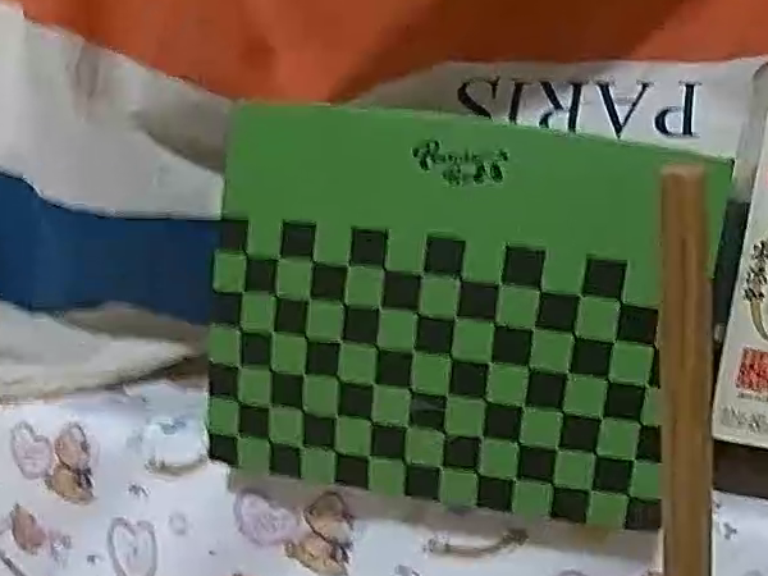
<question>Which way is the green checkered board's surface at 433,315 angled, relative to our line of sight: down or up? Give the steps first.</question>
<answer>Normal (right, down, forward): [-0.28, 0.12, -0.95]
Result: Down</answer>
